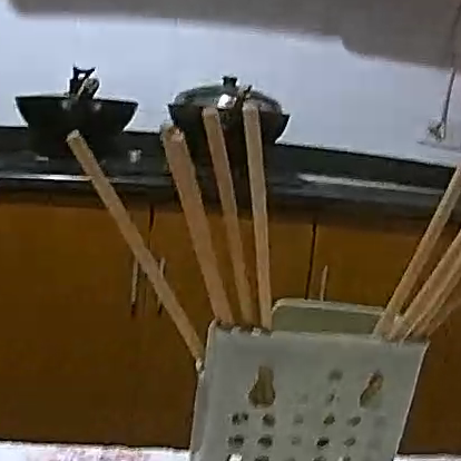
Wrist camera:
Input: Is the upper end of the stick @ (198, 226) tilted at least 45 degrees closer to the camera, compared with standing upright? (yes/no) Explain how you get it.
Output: Ends: upper (169, 126); lower (224, 326)
Axis, lower to upper (right, down, forward): [-0.20, -0.83, -0.52]
Up: [0.10, -0.99, -0.13]
Result: No.
